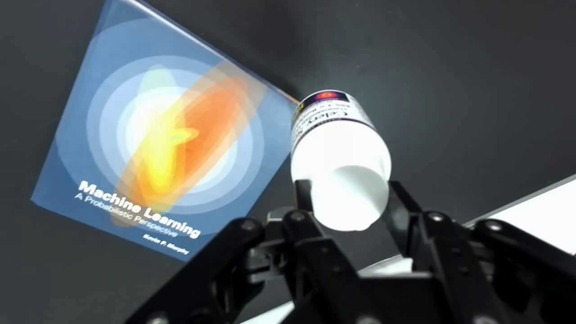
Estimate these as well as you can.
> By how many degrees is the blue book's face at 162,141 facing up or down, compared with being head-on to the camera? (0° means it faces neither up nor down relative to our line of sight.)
down by 24 degrees
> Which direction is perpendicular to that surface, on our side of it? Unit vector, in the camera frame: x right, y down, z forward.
[0.09, 0.45, -0.89]
